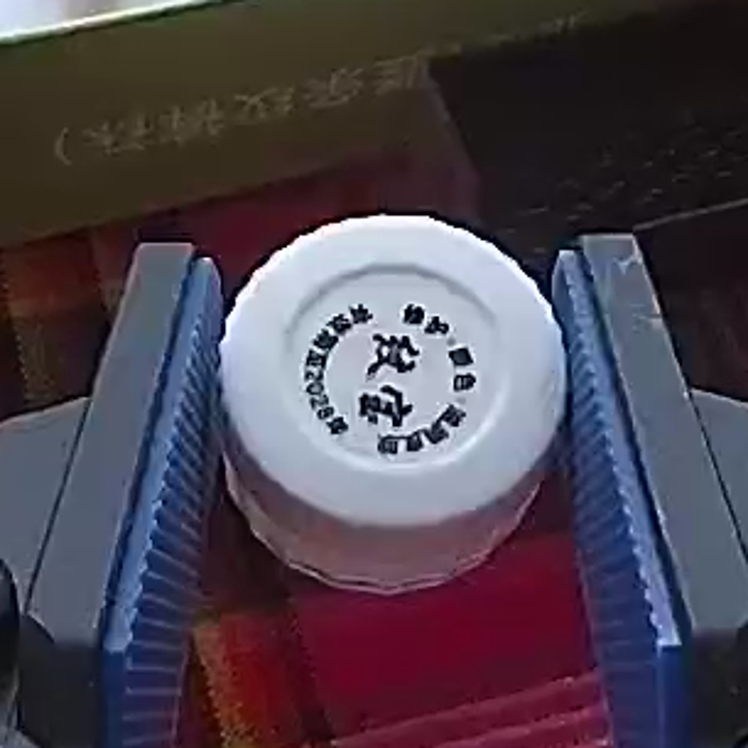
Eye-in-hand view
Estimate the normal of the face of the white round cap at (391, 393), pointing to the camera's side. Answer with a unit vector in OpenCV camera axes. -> x=0.03, y=-0.24, z=-0.97
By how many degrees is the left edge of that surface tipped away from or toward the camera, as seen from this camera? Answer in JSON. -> {"direction": "toward", "degrees": 3}
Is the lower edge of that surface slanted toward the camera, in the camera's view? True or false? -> True.
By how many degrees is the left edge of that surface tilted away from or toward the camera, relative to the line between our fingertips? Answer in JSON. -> {"direction": "toward", "degrees": 1}
